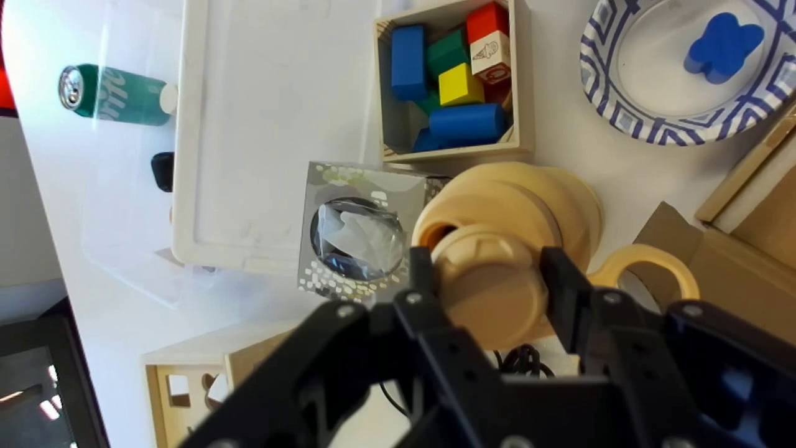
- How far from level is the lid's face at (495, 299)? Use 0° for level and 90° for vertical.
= 23 deg
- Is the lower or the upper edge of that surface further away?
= Lower
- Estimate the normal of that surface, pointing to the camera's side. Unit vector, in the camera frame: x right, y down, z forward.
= (-0.11, 0.11, -0.99)
